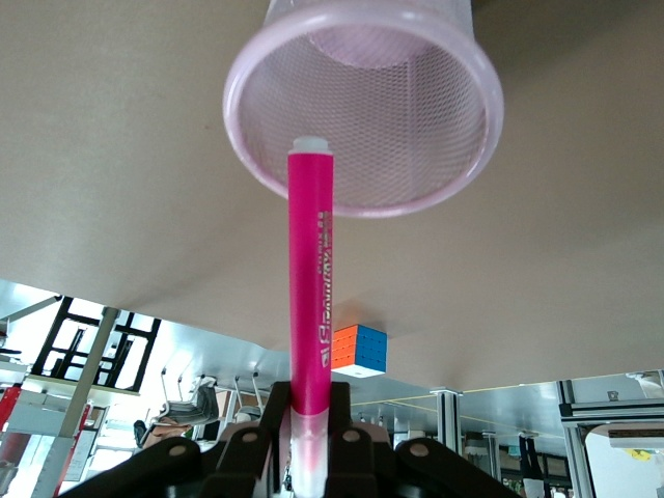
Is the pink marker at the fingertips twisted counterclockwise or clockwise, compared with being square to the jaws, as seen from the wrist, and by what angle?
clockwise by 2°
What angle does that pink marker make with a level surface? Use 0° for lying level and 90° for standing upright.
48°
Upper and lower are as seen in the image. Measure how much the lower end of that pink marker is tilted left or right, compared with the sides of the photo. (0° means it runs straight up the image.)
0°
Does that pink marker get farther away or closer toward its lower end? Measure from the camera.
farther away
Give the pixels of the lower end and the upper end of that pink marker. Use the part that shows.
<311, 497> and <310, 137>
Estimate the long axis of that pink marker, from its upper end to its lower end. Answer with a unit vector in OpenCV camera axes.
[-0.01, 0.98, 0.22]
